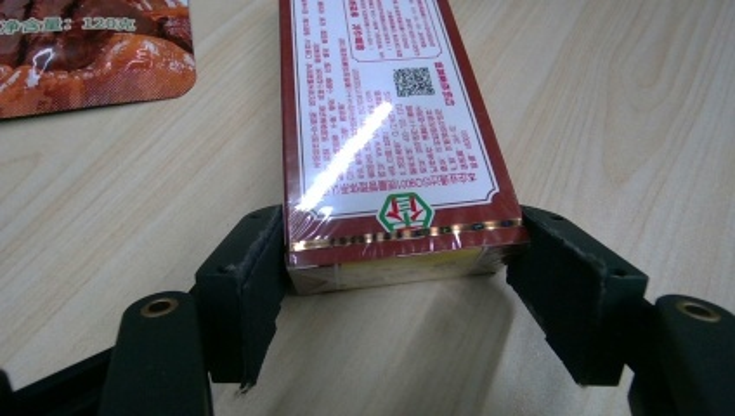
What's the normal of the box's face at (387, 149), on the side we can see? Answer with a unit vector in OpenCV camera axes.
x=0.03, y=-0.43, z=-0.90
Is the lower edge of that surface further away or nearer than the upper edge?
Nearer.
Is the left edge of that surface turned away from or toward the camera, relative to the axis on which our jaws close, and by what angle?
2 deg toward.
